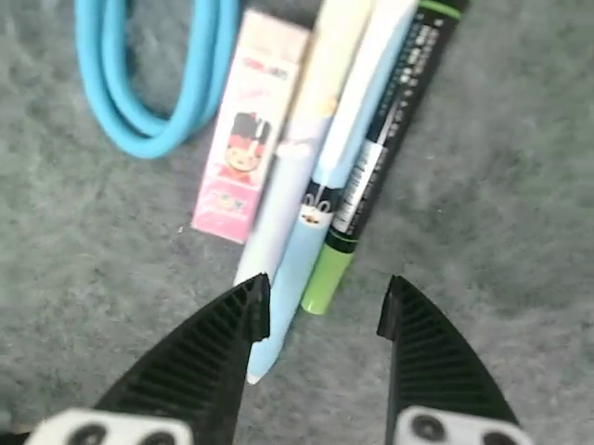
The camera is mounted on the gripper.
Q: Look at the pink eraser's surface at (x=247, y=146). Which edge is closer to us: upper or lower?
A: upper
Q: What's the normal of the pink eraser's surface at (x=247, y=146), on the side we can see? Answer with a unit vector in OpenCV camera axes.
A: [-0.02, 0.37, -0.93]
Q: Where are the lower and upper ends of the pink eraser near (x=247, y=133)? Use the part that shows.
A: (x=216, y=237) and (x=280, y=19)
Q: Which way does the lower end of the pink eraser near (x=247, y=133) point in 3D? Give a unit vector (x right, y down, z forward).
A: [-0.32, 0.88, 0.35]
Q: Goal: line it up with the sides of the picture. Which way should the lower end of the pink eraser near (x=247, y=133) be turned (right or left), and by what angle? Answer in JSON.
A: {"turn": "right", "degrees": 16}
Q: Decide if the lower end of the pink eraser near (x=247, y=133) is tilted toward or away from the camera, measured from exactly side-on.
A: away
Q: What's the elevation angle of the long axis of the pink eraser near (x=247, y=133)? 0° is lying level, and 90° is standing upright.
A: 2°
